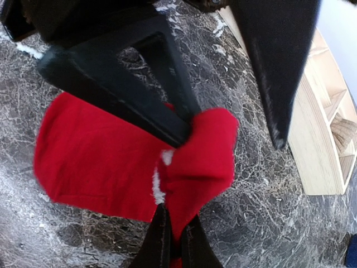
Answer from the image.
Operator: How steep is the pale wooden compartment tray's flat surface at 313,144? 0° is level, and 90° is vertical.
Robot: 90°
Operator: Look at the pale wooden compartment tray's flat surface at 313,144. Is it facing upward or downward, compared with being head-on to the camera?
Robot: downward
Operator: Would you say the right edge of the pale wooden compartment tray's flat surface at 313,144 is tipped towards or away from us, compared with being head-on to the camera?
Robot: towards us
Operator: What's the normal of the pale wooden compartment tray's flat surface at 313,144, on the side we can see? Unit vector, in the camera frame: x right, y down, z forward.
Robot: [-0.80, 0.40, -0.44]
